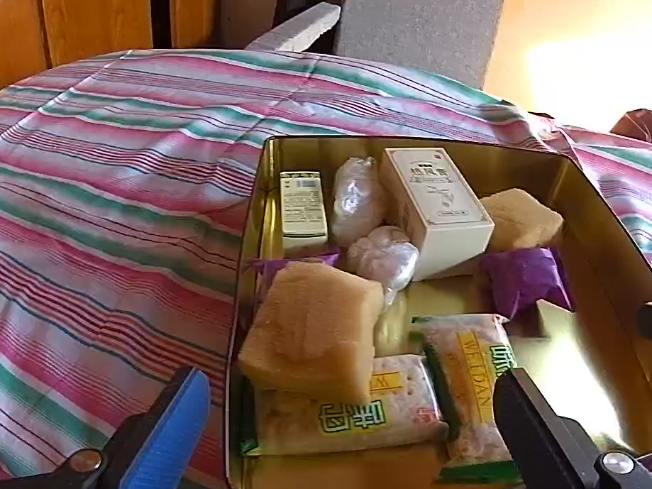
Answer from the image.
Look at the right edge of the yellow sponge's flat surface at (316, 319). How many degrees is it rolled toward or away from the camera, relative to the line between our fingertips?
Toward by 6 degrees

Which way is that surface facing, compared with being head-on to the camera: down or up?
Up

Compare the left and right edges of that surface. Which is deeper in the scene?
Left

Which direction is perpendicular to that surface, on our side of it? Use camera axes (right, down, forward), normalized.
[-0.13, -0.70, -0.70]

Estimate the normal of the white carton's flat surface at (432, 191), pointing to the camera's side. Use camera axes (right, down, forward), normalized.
[0.06, -0.72, -0.70]

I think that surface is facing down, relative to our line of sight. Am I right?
Nope

